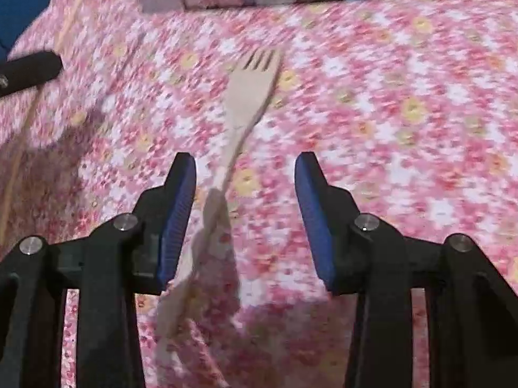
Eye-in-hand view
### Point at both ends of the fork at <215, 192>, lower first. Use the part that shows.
<164, 336> and <265, 45>

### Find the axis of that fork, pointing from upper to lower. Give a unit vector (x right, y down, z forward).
[-0.27, 0.94, -0.21]

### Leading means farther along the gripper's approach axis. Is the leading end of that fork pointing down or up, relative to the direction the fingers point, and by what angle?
up by 43 deg

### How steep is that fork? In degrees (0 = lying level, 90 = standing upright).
1 deg

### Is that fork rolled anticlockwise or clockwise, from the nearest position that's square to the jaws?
clockwise

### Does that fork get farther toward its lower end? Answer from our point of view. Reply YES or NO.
NO

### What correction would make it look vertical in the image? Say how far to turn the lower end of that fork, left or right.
turn it right by 19 deg

